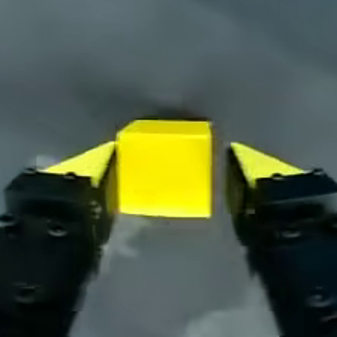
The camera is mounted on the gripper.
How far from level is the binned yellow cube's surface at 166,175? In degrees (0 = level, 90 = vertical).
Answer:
4°
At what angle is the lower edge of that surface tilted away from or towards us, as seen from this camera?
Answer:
away from us by 14°
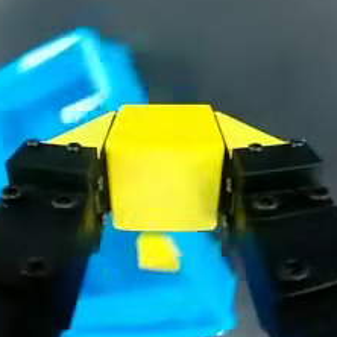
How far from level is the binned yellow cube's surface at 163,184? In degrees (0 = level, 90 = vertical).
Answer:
21°
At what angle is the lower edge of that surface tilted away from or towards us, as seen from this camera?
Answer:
away from us by 35°
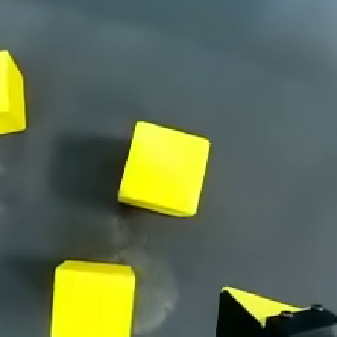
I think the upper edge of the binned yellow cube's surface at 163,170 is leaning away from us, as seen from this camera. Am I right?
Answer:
yes
